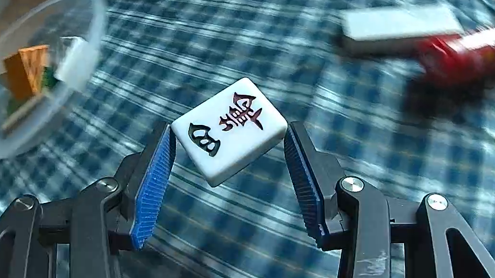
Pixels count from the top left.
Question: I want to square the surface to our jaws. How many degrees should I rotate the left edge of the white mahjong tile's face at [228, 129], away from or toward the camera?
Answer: turn it toward the camera by 4°

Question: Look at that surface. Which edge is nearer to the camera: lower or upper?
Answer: lower

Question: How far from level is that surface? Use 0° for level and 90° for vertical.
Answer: 13°

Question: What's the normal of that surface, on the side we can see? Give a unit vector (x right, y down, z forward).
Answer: [-0.01, -0.33, -0.94]

